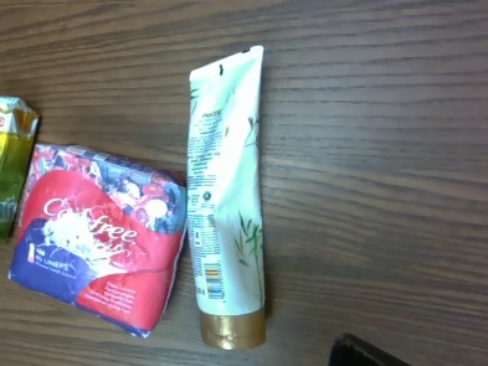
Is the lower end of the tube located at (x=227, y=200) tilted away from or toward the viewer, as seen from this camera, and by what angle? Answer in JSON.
{"direction": "toward", "degrees": 2}

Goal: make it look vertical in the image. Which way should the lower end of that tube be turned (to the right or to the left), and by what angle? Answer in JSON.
{"turn": "left", "degrees": 2}

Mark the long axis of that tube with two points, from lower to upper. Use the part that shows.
(x=231, y=349) and (x=222, y=49)

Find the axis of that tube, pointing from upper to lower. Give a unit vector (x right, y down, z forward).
x=0.04, y=1.00, z=-0.07

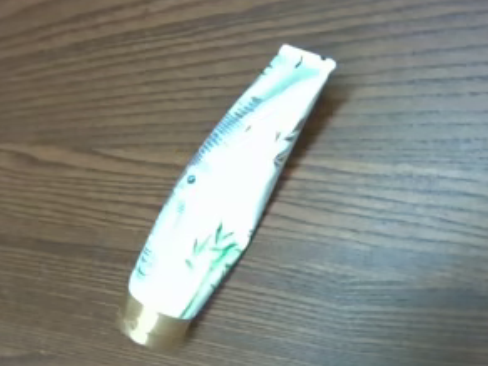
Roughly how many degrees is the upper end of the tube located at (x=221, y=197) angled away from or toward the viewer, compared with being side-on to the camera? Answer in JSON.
{"direction": "toward", "degrees": 6}

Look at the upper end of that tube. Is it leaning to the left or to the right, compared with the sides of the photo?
right

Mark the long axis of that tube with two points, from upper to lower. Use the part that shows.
(x=309, y=45) and (x=137, y=342)

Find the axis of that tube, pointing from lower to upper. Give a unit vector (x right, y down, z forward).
x=0.51, y=-0.86, z=-0.05

